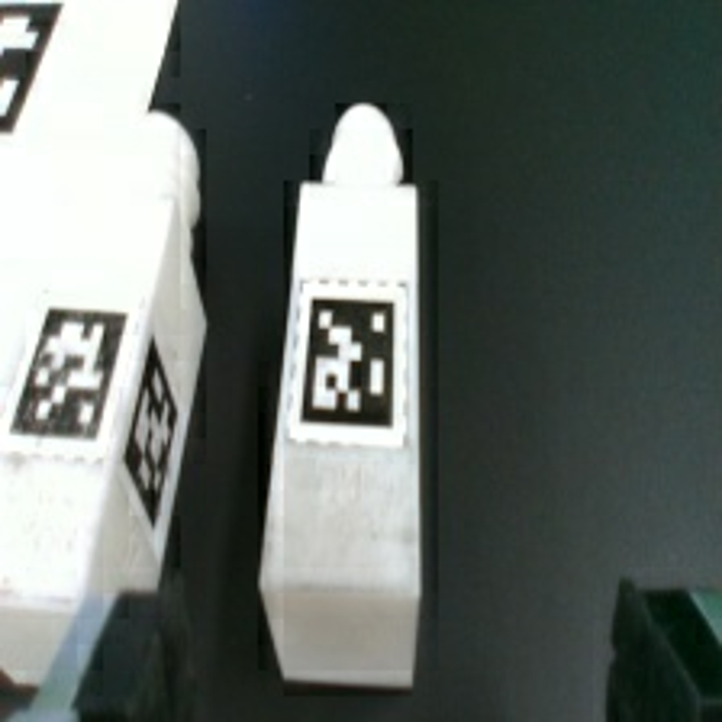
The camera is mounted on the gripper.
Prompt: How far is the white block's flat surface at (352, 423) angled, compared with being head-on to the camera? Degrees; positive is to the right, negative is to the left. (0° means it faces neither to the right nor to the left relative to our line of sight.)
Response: -3

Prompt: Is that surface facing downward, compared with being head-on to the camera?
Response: No

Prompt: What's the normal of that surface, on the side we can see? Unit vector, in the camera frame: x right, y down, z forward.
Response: x=-0.04, y=-0.62, z=-0.78

